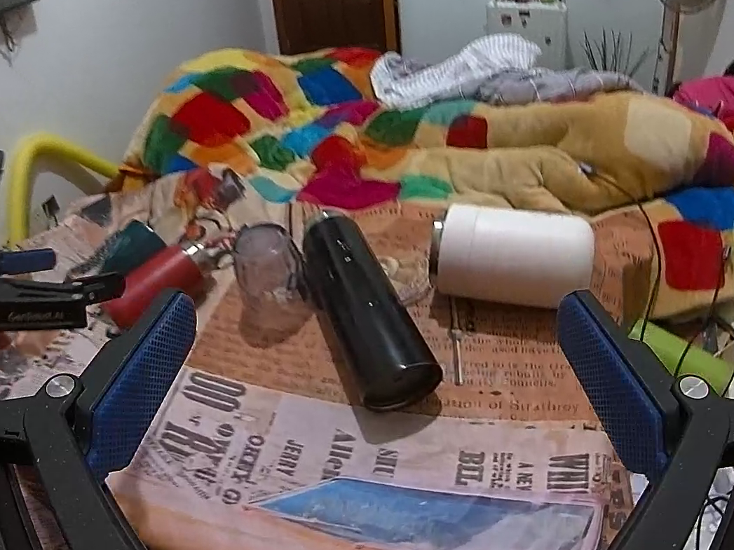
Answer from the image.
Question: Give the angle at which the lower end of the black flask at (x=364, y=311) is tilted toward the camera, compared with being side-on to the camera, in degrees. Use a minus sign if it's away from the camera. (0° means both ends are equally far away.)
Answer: 42

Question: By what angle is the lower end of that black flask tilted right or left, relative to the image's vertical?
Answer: 28° right

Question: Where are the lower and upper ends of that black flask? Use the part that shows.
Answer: (x=414, y=402) and (x=317, y=218)

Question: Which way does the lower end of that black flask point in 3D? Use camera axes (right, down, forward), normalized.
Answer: (0.36, 0.63, -0.68)

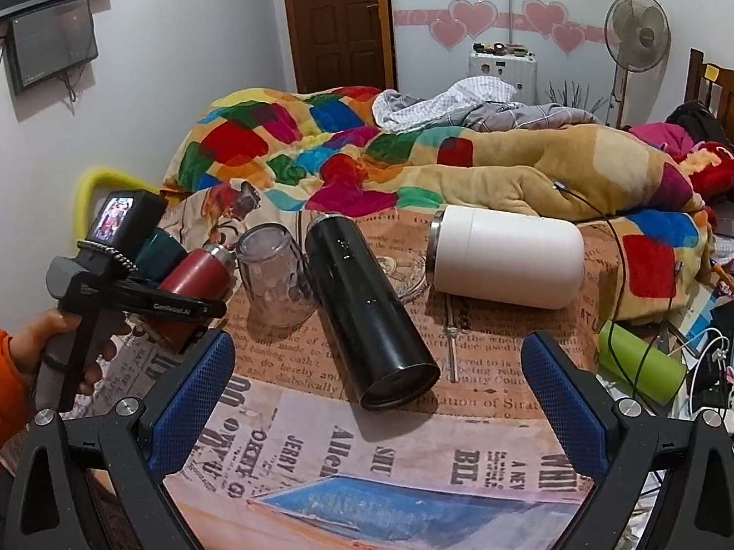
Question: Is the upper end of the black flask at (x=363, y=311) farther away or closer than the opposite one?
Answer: Farther away

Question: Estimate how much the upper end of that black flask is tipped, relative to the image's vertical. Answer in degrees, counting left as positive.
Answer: 26

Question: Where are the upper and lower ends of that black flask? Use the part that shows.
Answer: (x=318, y=217) and (x=409, y=402)

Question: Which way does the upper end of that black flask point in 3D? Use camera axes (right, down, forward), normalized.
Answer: (-0.35, -0.64, 0.68)

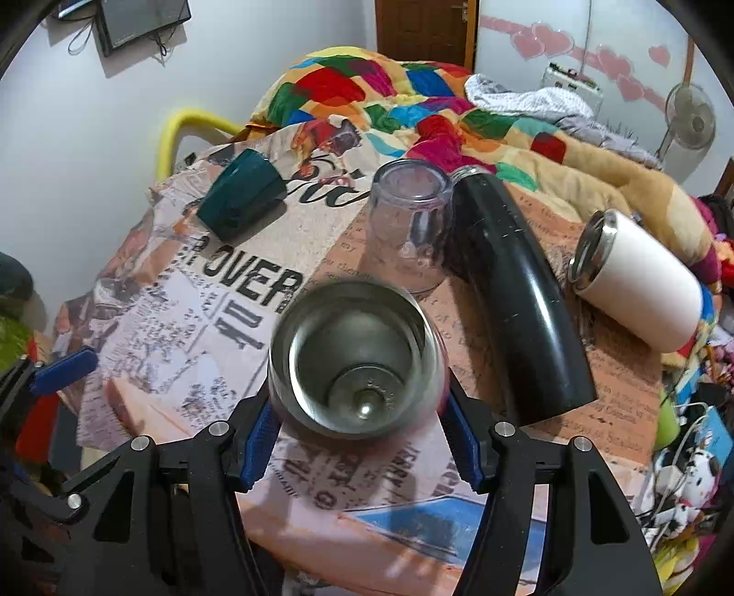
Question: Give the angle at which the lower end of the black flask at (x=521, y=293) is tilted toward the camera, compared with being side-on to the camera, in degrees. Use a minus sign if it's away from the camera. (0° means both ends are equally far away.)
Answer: 29

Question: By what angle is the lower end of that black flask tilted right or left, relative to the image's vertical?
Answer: 21° right

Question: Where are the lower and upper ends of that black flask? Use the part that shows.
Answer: (x=556, y=417) and (x=465, y=177)

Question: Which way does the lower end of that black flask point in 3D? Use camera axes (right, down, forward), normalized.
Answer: (0.10, 0.86, -0.51)

